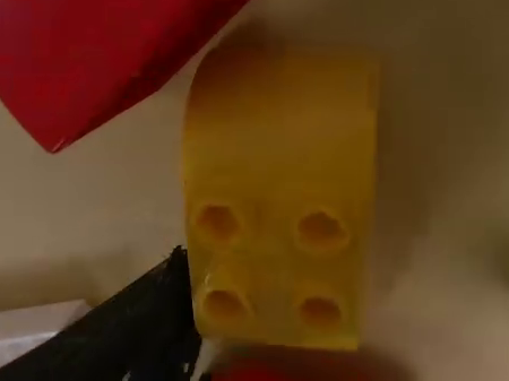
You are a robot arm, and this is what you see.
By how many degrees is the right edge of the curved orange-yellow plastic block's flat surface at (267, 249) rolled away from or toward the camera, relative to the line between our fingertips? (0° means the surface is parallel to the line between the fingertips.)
3° toward
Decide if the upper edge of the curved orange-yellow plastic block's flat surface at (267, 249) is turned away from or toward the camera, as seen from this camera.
toward
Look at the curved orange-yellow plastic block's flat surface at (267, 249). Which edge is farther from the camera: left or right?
left
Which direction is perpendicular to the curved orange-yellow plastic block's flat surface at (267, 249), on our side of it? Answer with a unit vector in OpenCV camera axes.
(-0.24, 0.43, -0.87)
